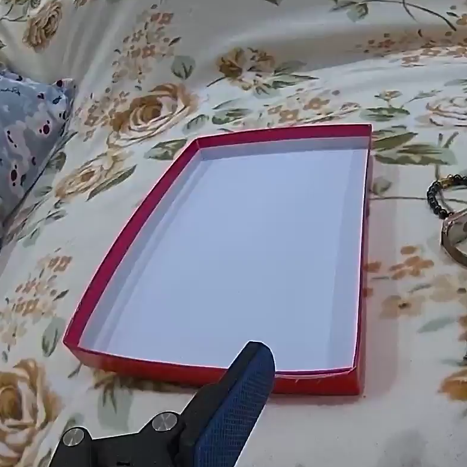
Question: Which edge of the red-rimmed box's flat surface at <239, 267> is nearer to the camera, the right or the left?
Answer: The right edge

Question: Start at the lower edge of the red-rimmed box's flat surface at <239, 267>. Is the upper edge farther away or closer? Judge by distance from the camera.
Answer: Farther away

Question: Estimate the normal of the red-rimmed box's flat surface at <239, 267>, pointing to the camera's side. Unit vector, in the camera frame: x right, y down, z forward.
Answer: [-0.30, -0.75, -0.59]

